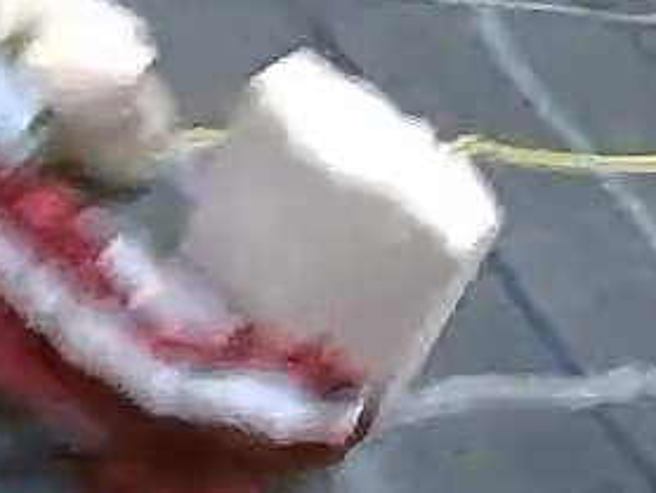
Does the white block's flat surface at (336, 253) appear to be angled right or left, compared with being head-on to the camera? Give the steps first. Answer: Normal (right, down, forward): x=-0.45, y=0.31, z=-0.84
Result: Left.
